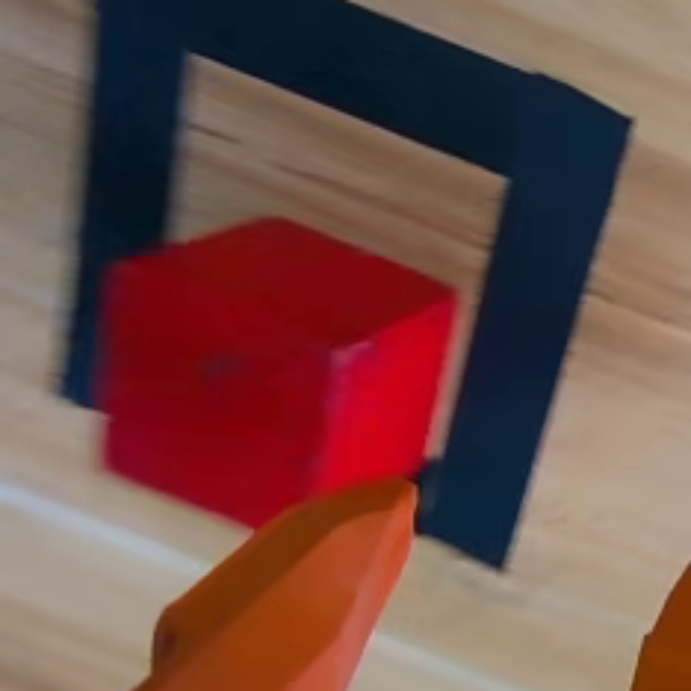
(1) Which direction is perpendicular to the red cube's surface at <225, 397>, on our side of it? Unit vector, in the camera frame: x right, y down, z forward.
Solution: (-0.52, 0.32, -0.79)
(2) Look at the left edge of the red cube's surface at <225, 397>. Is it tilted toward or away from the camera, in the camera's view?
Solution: Away
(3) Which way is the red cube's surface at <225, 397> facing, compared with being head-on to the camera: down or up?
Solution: Down
